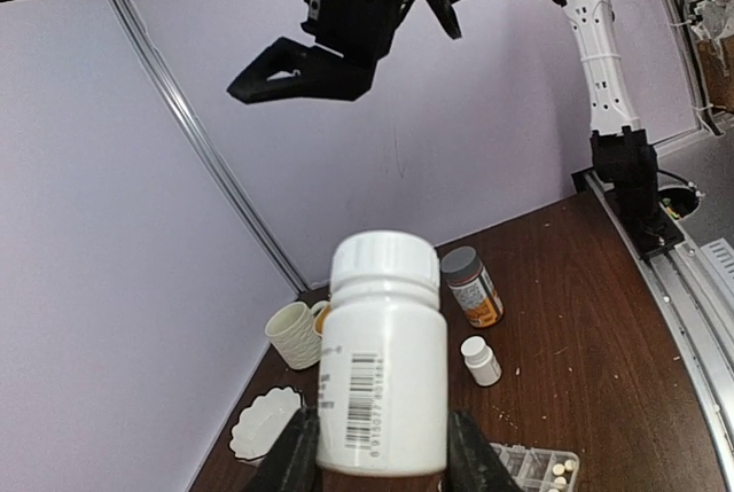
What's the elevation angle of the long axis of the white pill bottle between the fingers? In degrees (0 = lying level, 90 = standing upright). 29°
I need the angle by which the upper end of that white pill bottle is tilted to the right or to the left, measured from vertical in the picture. 1° to the right
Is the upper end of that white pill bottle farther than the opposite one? Yes
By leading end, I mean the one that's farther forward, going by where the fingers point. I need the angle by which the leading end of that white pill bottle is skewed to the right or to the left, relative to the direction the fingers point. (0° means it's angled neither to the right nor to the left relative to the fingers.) 1° to the right
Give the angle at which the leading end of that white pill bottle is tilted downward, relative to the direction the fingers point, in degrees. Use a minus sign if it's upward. -34
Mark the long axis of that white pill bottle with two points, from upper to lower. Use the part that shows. (387, 231) and (382, 476)
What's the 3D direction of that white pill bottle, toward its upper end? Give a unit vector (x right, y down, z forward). (0.04, -0.88, 0.48)
